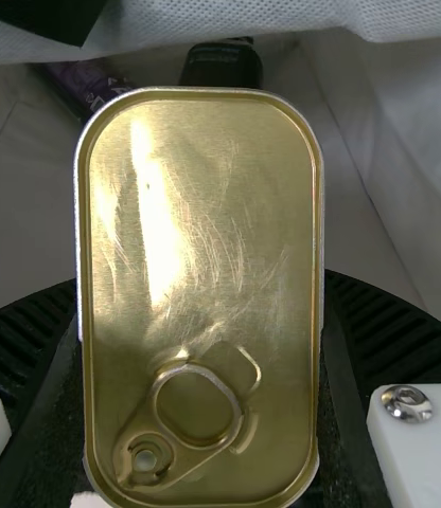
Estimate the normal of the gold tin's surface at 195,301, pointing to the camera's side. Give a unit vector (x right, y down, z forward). (0.00, 0.03, -1.00)
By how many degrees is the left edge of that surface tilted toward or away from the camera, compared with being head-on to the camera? 3° away
